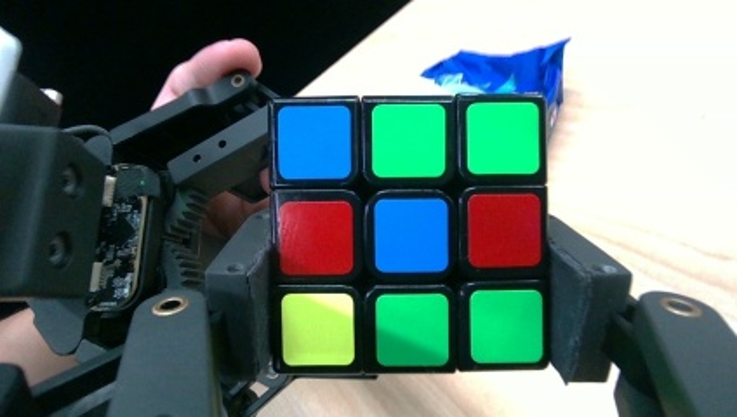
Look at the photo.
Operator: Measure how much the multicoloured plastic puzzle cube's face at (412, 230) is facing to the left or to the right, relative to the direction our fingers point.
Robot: 1 deg right
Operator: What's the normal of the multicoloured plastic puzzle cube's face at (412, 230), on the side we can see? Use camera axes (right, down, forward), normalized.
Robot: (0.02, 0.06, -1.00)
